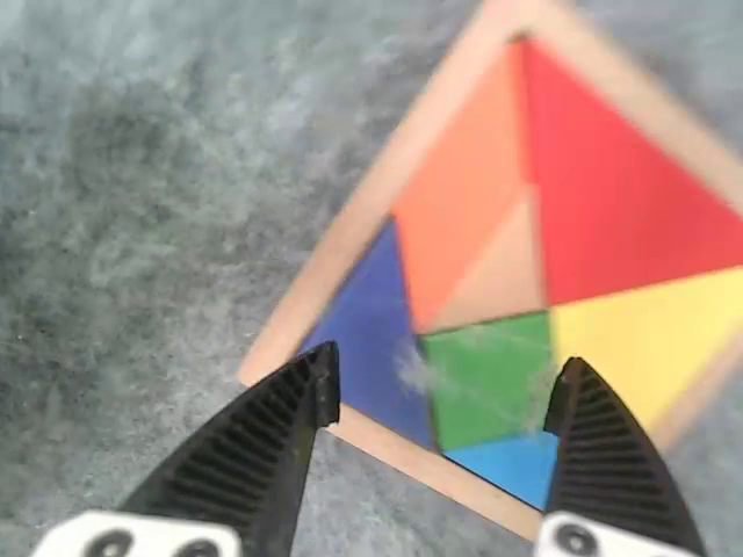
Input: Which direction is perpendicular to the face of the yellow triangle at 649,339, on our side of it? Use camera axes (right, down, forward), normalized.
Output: (0.09, 0.23, -0.97)
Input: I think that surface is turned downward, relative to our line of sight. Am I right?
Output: yes
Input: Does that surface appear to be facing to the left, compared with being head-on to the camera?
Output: no
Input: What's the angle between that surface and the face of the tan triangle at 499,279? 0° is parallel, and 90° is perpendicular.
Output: 4°
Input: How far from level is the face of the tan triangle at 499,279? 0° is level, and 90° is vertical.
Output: 4°
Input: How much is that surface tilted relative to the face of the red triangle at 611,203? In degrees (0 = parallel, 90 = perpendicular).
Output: 4°
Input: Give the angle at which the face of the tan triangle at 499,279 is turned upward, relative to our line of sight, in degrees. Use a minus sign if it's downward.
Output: -16
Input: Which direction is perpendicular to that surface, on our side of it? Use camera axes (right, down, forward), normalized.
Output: (0.03, 0.26, -0.96)
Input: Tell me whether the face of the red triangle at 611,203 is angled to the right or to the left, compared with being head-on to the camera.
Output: right
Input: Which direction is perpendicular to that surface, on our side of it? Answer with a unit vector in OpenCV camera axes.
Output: (0.10, 0.23, -0.97)
